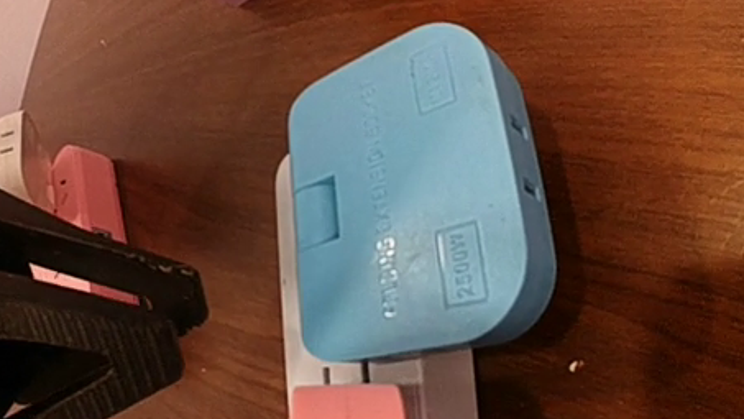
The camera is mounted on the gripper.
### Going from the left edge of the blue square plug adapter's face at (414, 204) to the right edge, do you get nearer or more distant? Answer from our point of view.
Nearer

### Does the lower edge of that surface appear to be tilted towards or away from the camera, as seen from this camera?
Towards the camera

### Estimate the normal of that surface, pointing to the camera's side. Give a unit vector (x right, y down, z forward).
[-0.62, -0.21, -0.76]

